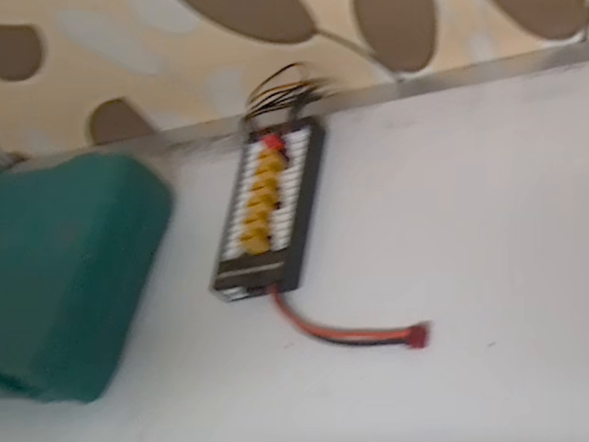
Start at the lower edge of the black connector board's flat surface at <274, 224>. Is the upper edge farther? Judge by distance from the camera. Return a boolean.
True

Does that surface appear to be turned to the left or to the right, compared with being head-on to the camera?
Left

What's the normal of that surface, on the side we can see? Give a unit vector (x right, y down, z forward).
(-0.58, -0.54, -0.61)

